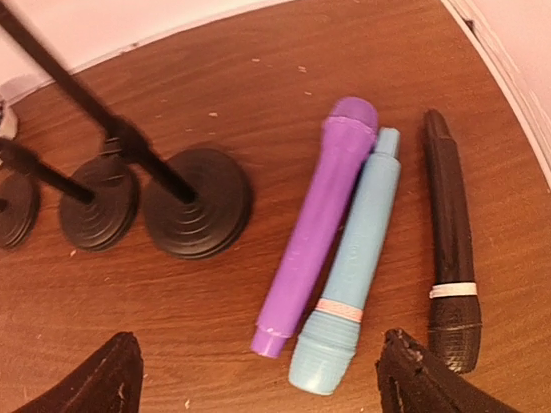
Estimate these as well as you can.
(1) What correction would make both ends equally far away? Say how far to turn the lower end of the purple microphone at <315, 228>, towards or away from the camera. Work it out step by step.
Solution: Ends: lower <261, 355>; upper <361, 99>
Axis, upper to lower (right, down, forward): [-0.38, 0.91, -0.17]
Result: turn it away from the camera by 10 deg
